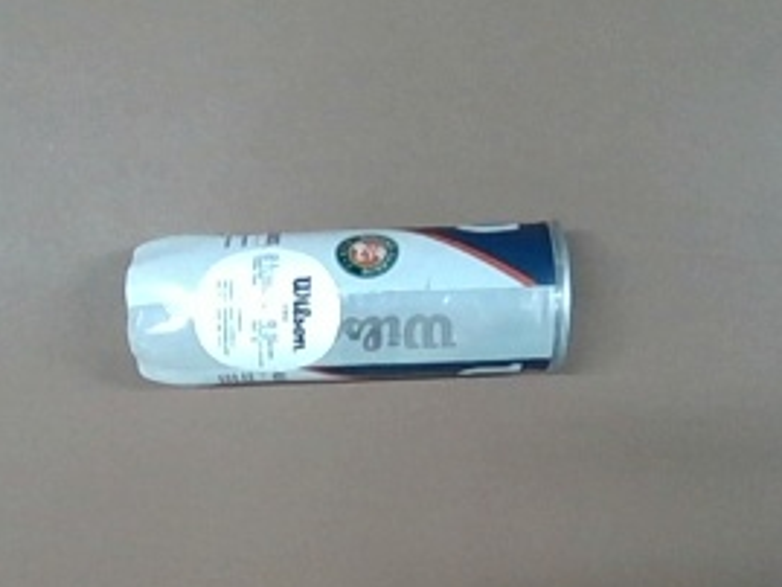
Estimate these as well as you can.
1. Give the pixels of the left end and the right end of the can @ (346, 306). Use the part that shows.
(128, 315) and (568, 298)
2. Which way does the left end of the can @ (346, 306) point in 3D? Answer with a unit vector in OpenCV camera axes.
x=-1.00, y=0.03, z=-0.03
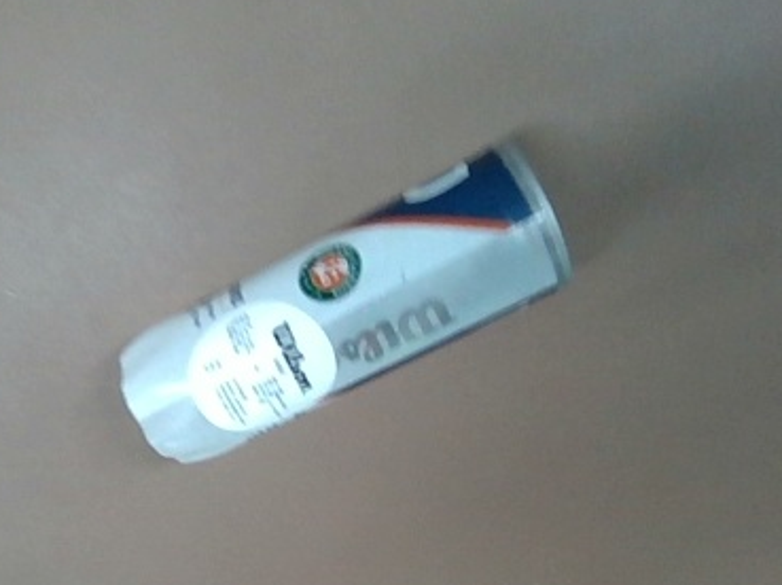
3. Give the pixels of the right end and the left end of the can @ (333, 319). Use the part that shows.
(550, 201) and (136, 426)
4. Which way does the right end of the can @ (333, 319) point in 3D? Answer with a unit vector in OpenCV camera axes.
x=0.88, y=-0.47, z=-0.01
